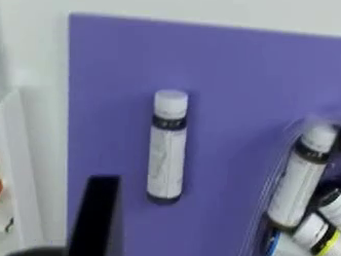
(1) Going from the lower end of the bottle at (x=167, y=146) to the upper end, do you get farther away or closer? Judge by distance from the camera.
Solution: closer
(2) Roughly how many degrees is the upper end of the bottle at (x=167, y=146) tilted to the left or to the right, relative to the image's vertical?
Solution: right by 2°
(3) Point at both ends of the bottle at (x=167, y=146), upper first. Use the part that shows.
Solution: (x=169, y=89) and (x=166, y=204)
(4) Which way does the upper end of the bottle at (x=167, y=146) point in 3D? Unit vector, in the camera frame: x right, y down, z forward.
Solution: (0.03, -0.93, -0.36)
